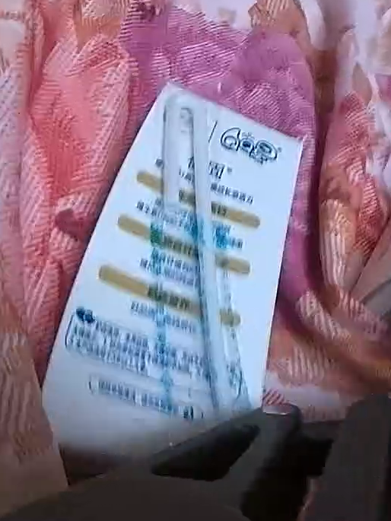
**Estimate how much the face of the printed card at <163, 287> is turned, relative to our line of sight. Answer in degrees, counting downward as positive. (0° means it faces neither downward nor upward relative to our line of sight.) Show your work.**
Normal (right, down, forward): [0.24, -0.48, -0.84]
Result: -27

